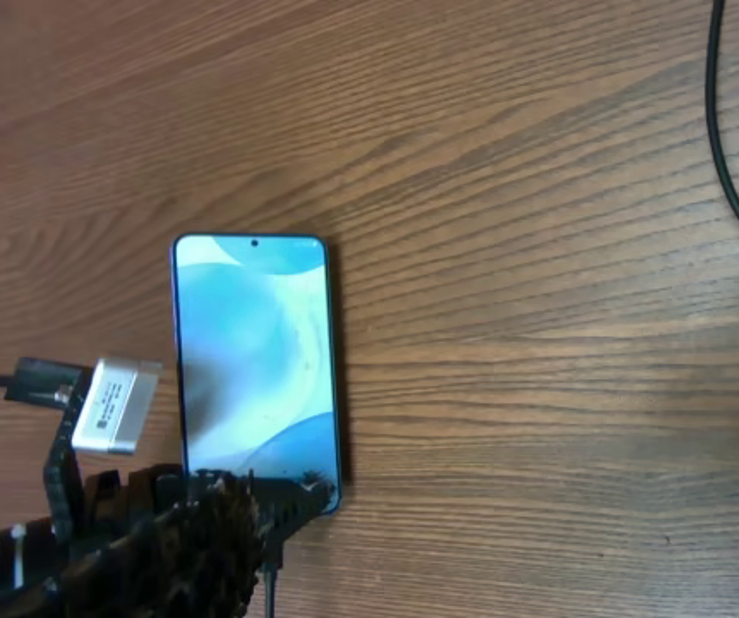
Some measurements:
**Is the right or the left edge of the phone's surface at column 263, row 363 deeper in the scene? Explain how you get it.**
Normal (right, down, forward): (-0.21, 0.01, -0.98)
Result: Left.

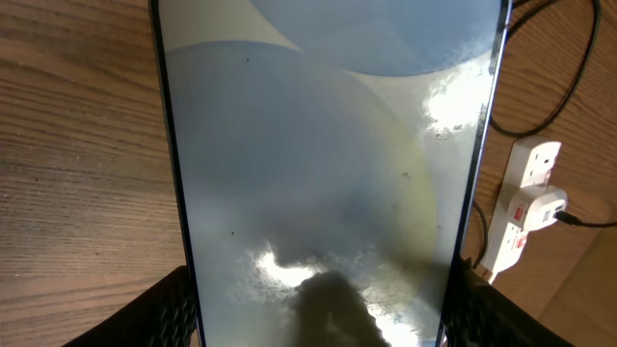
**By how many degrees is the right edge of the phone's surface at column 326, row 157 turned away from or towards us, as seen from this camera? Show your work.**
Normal (right, down, forward): (-0.01, 0.34, -0.94)
Result: Away by 3 degrees.

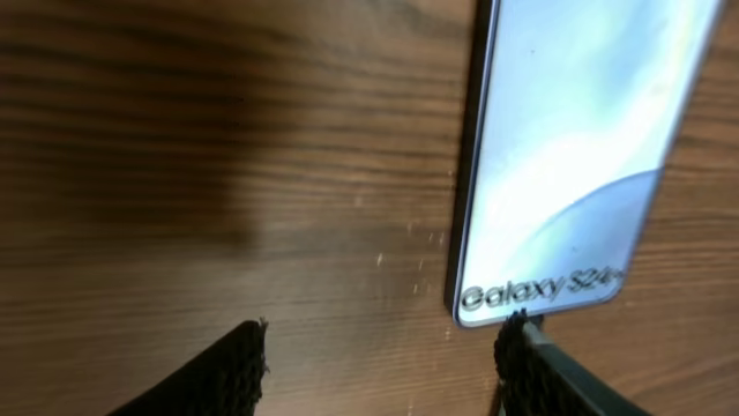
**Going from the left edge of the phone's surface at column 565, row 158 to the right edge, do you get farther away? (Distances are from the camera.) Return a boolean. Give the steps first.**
Normal (right, down, forward): (0.25, 0.38, -0.89)
Result: True

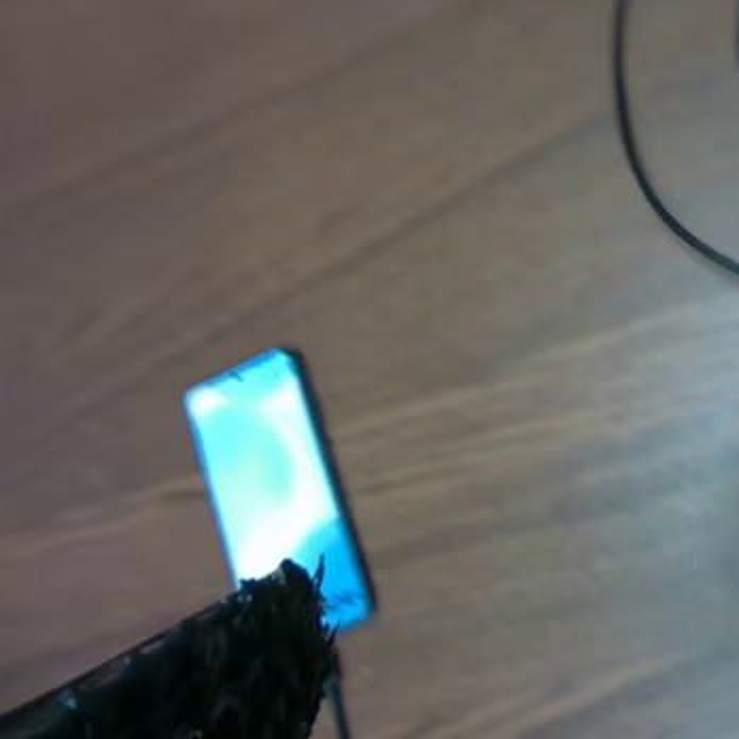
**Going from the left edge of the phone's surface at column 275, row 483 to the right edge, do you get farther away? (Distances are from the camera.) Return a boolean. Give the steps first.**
Normal (right, down, forward): (-0.57, -0.09, -0.81)
Result: False

